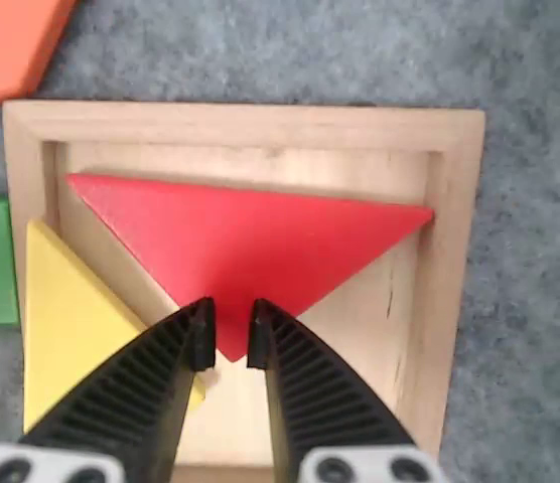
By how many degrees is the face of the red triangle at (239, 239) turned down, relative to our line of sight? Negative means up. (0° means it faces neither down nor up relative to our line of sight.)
14

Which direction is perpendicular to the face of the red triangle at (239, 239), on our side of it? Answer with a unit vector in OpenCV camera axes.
[0.06, 0.24, -0.97]

